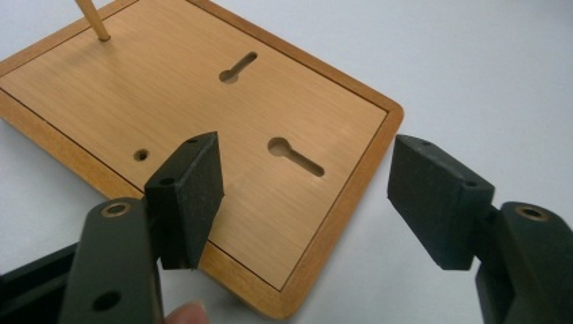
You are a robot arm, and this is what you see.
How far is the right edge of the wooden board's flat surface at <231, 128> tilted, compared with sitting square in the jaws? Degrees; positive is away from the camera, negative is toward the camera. 7
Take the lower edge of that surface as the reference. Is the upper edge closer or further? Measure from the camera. Further.
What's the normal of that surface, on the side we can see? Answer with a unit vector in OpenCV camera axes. x=0.13, y=-0.47, z=-0.87
